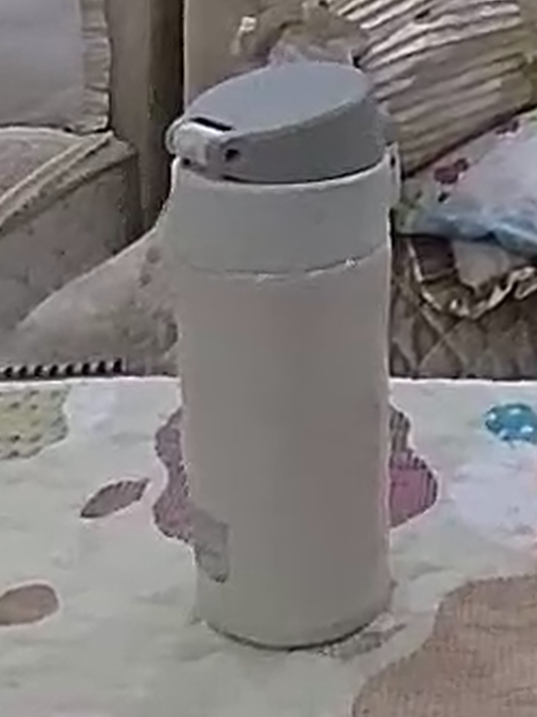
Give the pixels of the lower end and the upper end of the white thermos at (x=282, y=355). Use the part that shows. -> (x=302, y=648) and (x=273, y=64)
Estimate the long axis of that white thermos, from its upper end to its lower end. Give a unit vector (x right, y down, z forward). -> (0.06, 0.91, 0.41)
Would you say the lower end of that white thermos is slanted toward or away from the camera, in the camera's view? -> Away from the camera
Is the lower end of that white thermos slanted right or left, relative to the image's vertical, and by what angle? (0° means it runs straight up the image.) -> 3° right
